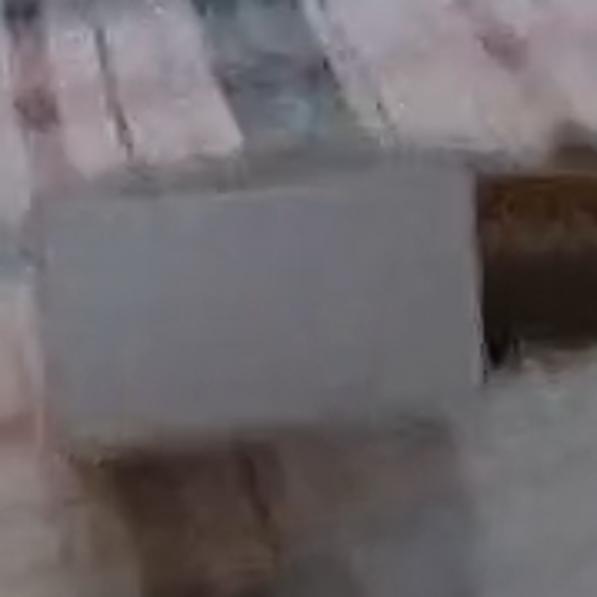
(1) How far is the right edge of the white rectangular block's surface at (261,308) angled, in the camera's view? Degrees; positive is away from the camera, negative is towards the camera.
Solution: 8
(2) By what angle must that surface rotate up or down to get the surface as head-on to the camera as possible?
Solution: turn it 5° up
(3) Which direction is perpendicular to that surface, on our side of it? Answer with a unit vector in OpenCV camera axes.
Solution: x=0.15, y=0.07, z=-0.99
